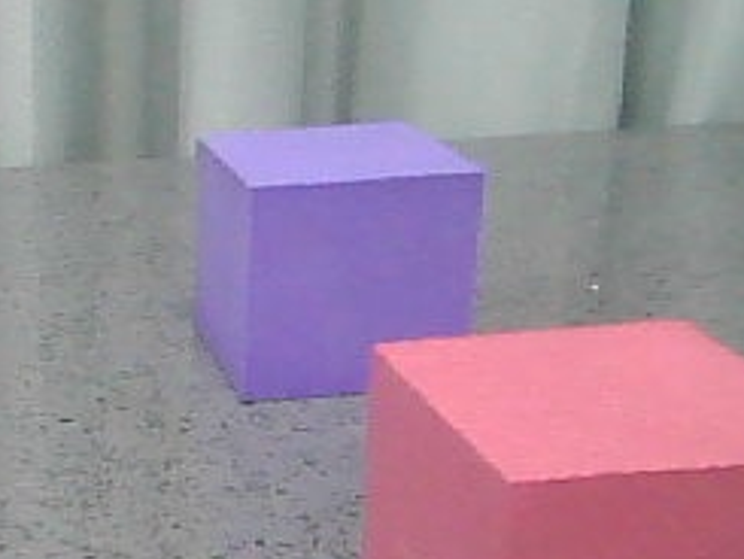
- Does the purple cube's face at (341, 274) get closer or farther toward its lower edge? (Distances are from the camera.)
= farther
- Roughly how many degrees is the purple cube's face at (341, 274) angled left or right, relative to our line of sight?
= 18° right
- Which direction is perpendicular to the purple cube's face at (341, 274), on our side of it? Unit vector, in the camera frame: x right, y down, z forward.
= [0.31, 0.32, -0.90]
